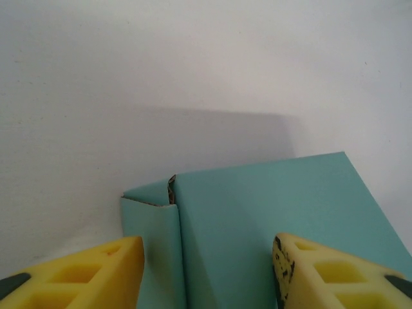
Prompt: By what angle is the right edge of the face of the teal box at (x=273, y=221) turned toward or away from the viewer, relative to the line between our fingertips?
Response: away by 30°

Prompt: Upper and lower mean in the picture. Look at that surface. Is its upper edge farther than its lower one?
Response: yes

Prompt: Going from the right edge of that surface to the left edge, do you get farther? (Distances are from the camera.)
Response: no

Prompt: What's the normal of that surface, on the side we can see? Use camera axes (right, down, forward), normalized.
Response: [0.49, -0.47, -0.73]

